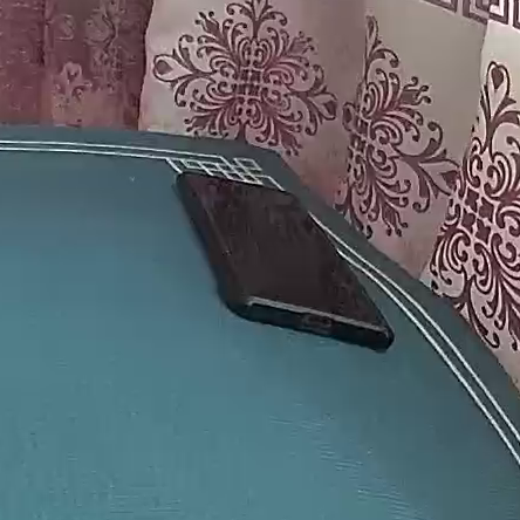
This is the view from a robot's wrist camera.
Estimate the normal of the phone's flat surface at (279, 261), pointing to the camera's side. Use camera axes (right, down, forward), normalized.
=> (0.27, -0.89, -0.37)
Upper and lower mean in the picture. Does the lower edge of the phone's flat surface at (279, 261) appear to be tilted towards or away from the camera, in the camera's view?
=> Towards
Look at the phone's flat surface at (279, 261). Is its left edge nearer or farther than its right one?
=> Nearer
